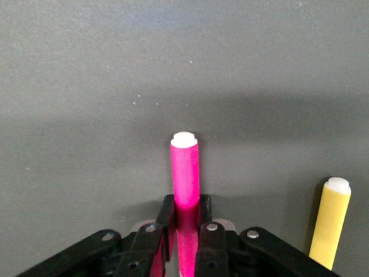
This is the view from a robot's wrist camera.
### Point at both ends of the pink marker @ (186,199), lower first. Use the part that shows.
(189,276) and (183,131)

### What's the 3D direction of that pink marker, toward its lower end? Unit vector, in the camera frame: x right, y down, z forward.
x=0.04, y=0.95, z=0.30

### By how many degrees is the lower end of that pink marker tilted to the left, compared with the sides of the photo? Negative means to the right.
-2

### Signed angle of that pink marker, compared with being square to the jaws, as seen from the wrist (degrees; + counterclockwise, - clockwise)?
0

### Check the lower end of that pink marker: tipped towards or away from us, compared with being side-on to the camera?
away from us

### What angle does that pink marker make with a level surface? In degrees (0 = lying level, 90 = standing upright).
0°

